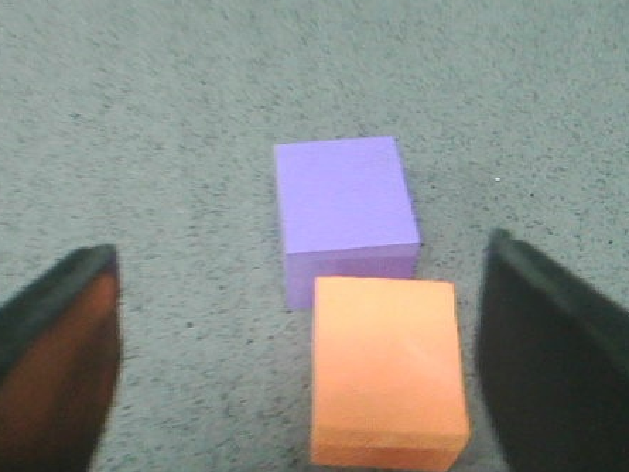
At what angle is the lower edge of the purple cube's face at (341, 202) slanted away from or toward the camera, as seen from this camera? 31 deg toward.
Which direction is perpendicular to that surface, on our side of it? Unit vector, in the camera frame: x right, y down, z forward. (0.02, -0.48, -0.88)
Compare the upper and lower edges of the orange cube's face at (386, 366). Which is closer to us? Lower.
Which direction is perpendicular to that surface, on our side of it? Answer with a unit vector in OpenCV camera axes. (0.01, -0.49, -0.87)
